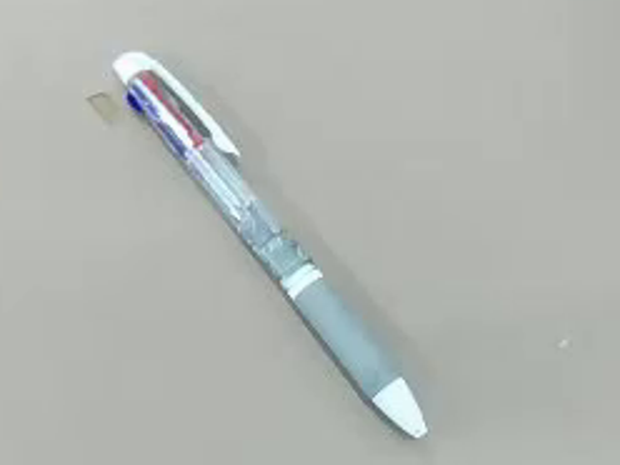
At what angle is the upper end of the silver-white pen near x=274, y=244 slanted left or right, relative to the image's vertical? left by 37°
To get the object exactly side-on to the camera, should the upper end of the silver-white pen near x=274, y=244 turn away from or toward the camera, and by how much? turn it toward the camera by 18°
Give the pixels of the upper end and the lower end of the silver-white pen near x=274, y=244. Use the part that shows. x=124, y=53 and x=416, y=440
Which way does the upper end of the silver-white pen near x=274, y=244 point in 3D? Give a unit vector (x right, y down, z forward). [-0.58, -0.76, 0.28]
